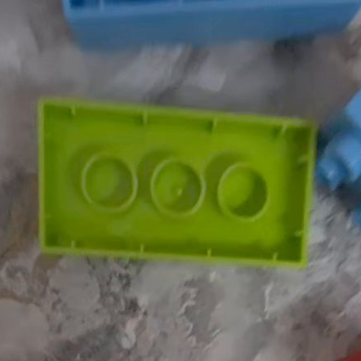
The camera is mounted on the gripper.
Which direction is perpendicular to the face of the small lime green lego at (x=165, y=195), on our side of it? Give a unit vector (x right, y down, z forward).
[0.07, -0.12, -0.99]
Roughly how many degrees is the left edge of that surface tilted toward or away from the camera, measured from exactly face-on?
3 degrees toward the camera
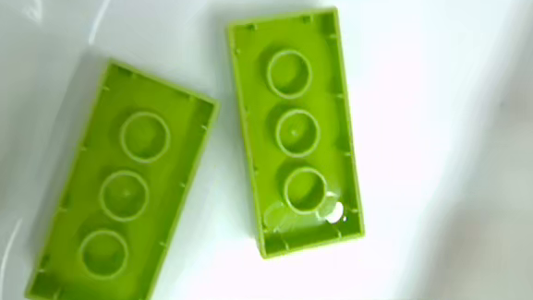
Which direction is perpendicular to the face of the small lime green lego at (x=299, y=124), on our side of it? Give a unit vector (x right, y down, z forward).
[0.09, 0.14, -0.99]
